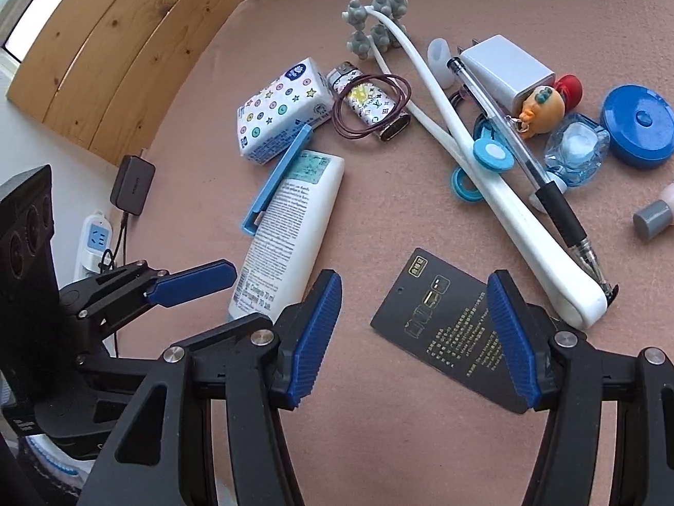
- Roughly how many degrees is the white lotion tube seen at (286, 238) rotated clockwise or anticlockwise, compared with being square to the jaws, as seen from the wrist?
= Clockwise by 23°
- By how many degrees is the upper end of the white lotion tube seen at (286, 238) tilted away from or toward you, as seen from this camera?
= Away by 2°
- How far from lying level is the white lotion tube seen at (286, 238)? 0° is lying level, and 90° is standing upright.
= 4°
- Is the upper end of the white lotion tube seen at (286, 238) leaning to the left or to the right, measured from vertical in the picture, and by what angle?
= Right by 23°
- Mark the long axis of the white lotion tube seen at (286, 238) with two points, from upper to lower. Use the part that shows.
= (327, 150) and (251, 328)
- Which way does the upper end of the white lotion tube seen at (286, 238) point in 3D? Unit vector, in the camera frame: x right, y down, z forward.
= (0.38, -0.92, 0.06)
